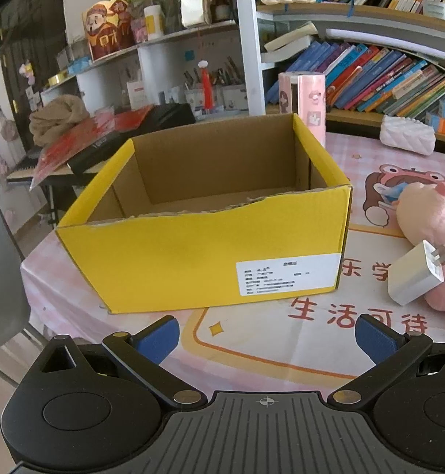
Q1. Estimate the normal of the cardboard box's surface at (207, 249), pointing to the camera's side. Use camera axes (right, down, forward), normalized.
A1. (-0.01, 0.64, -0.77)

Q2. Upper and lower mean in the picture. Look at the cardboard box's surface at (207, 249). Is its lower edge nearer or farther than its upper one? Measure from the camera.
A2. farther

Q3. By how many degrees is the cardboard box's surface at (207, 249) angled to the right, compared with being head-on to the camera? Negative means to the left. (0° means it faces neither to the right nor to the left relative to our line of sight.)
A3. -4

